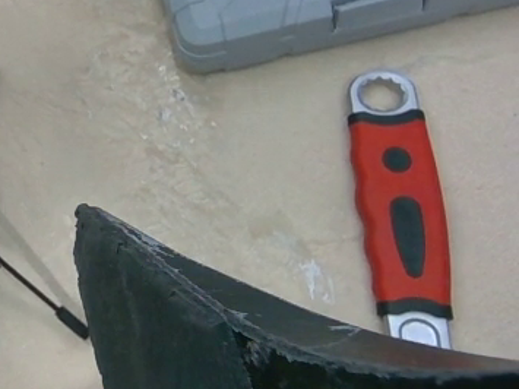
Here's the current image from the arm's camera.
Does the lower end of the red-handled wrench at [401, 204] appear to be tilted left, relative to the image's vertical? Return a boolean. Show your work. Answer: Ends: lower [421, 345]; upper [382, 70]
Result: False
